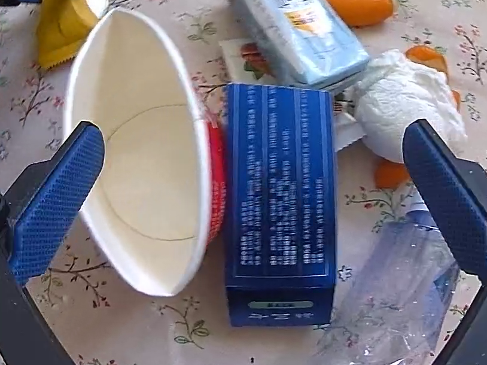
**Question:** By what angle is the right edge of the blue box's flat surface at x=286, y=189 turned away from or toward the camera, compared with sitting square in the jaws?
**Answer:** toward by 2°

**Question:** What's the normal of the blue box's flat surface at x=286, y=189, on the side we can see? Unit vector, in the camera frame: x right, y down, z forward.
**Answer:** (-0.06, -0.01, -1.00)

